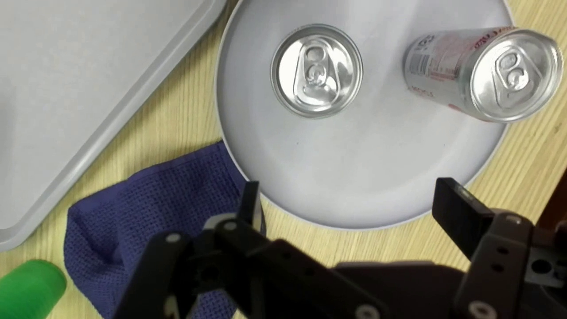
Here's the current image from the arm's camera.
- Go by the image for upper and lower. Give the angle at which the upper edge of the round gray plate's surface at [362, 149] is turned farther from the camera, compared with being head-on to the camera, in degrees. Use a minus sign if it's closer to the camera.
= -18
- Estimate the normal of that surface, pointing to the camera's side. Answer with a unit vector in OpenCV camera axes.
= x=-0.03, y=0.33, z=-0.94
